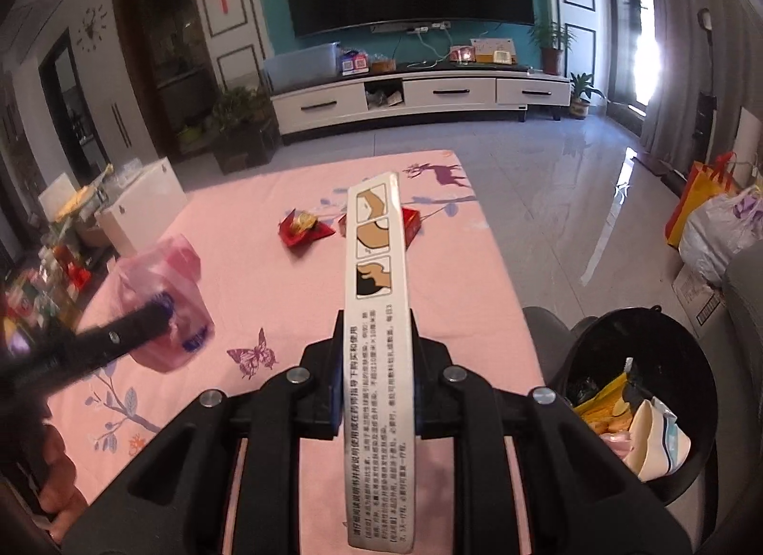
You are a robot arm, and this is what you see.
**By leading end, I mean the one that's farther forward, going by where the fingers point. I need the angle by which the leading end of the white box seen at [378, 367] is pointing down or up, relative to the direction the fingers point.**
48 degrees up

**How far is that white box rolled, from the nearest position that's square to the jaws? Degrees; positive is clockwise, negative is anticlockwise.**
-1

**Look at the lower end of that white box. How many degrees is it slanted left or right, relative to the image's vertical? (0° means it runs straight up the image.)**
1 degree right

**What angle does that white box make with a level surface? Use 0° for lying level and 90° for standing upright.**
21 degrees

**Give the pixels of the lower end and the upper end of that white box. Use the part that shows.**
[380, 554] and [376, 172]

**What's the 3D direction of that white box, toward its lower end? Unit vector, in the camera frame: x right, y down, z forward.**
[0.02, 0.94, -0.35]

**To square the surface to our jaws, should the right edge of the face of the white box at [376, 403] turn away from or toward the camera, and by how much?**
turn it 24 degrees away from the camera

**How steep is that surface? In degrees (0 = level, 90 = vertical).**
25 degrees

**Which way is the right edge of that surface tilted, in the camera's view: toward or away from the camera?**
toward

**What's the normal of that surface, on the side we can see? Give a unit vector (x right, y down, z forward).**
[-0.39, -0.34, -0.86]

